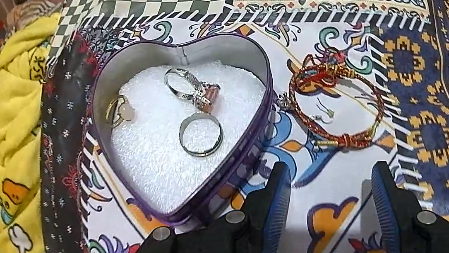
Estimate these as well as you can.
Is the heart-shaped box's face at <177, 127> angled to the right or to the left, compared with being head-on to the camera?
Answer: to the left
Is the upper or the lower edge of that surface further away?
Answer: the upper edge
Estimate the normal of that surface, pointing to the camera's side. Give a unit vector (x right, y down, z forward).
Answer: x=-0.16, y=-0.50, z=-0.85
